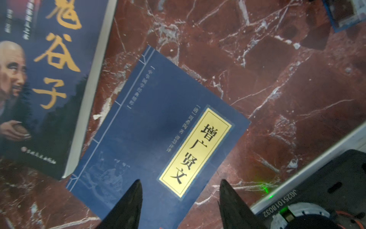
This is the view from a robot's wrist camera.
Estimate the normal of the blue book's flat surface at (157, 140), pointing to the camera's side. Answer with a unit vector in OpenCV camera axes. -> [-0.05, 0.09, -0.99]
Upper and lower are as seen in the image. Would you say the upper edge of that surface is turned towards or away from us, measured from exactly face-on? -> Towards.
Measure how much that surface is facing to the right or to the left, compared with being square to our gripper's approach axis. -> Left by 4°.
